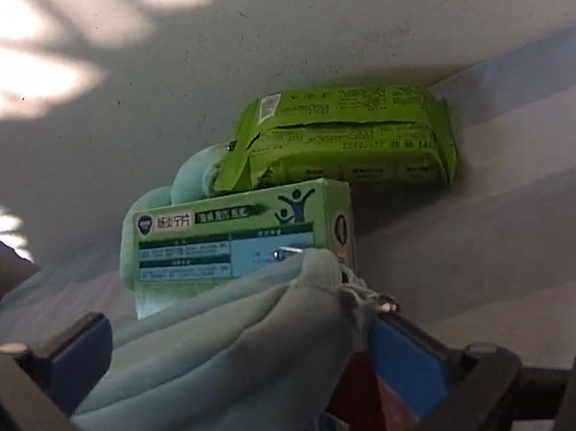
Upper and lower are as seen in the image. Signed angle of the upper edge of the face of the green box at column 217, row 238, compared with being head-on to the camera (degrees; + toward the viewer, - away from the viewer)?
-6
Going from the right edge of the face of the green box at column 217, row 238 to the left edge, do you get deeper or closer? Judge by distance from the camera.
Deeper.
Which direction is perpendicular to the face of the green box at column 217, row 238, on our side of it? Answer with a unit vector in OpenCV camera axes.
(-0.50, -0.12, -0.86)
